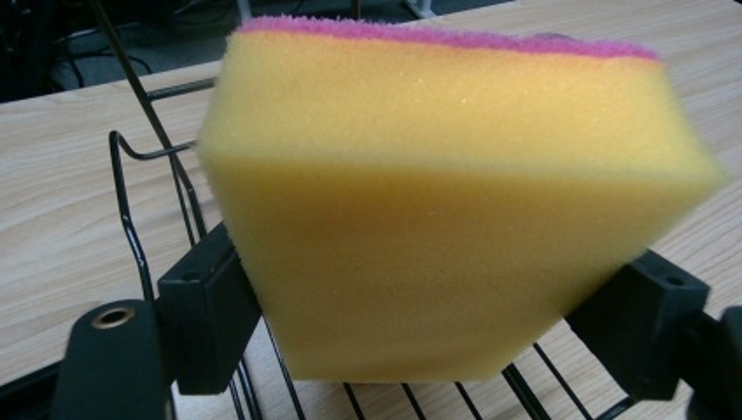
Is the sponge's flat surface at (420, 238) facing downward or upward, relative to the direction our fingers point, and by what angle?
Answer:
35° down
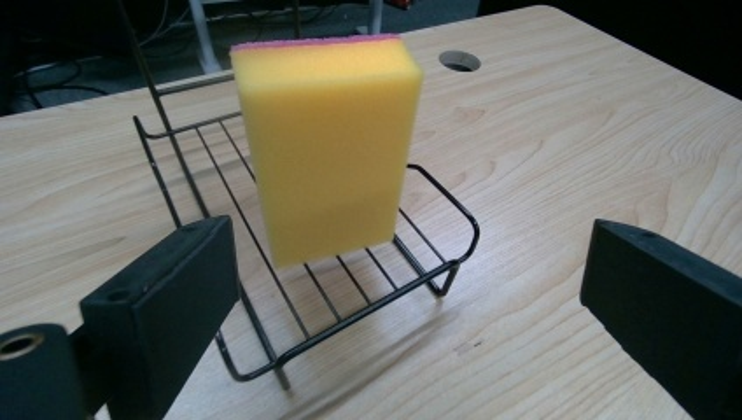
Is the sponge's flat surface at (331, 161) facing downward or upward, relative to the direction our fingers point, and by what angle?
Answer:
30° down
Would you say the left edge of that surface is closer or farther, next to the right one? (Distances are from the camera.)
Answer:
closer
